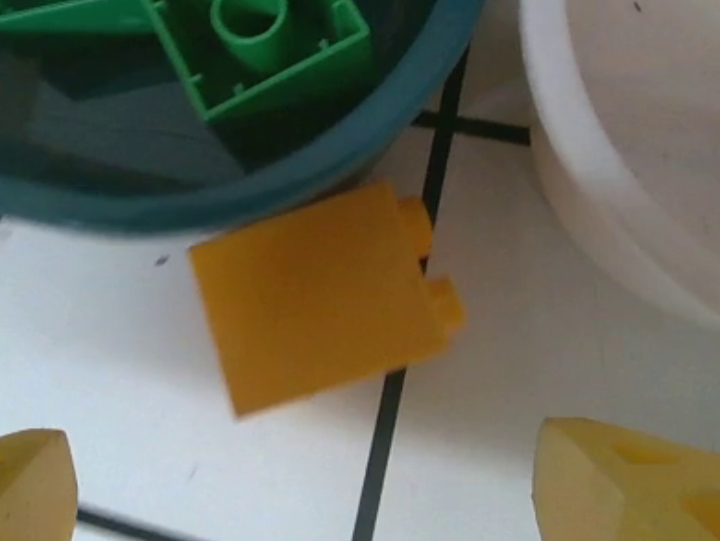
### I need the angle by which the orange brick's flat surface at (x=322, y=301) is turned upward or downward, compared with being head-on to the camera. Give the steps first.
Normal (right, down, forward): [-0.07, -0.09, -0.99]
Result: up by 3 degrees

